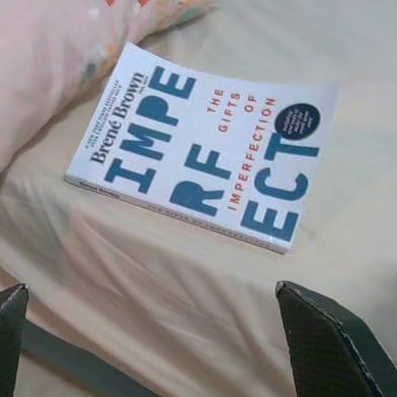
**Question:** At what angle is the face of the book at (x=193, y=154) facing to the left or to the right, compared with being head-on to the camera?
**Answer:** right by 5 degrees

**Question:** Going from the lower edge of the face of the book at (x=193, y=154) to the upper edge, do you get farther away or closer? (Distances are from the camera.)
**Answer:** farther away

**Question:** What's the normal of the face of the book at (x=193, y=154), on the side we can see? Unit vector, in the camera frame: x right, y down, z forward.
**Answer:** [0.09, -0.43, -0.90]

